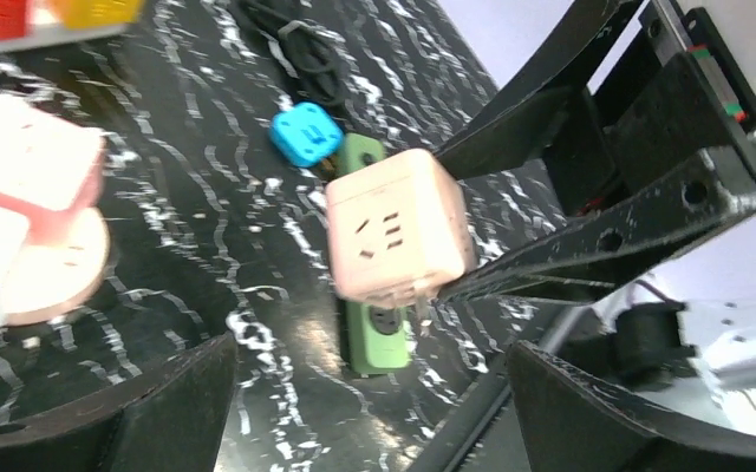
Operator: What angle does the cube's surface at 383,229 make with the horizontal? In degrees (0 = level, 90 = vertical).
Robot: 58°.
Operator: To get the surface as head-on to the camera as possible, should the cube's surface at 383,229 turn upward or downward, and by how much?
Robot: Turn it 17° down.
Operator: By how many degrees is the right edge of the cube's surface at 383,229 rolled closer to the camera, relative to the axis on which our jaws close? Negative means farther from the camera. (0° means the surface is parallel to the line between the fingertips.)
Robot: 26
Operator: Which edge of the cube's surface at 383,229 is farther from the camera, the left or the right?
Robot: Left.
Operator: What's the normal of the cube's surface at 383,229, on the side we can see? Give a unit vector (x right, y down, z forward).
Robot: x=-0.44, y=-0.25, z=-0.86
